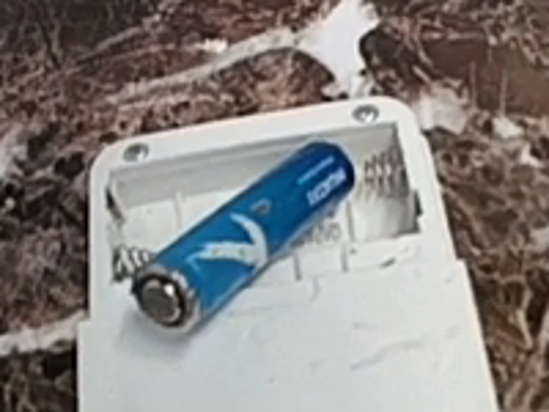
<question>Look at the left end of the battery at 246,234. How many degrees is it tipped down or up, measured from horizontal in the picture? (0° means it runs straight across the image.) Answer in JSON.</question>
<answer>{"direction": "down", "degrees": 38}</answer>
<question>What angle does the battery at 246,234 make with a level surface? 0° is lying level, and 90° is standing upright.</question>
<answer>22°</answer>
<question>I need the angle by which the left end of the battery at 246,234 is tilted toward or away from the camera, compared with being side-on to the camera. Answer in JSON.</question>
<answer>{"direction": "toward", "degrees": 43}</answer>
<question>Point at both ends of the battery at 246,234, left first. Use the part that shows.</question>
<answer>146,315 and 348,156</answer>
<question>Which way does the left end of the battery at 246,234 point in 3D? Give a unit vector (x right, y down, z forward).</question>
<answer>[-0.57, 0.44, -0.70]</answer>
